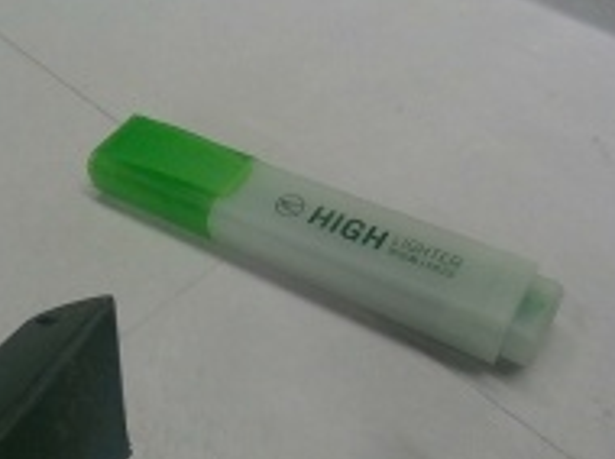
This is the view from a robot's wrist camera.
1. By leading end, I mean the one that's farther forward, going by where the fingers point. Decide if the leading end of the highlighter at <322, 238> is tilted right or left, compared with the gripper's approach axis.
left
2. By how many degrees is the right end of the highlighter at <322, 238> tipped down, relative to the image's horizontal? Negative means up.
23
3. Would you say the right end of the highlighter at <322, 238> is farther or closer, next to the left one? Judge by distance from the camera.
closer
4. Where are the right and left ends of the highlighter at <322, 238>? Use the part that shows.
<545, 333> and <96, 143>
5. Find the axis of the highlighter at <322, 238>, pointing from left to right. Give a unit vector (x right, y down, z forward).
[0.86, 0.36, -0.35]
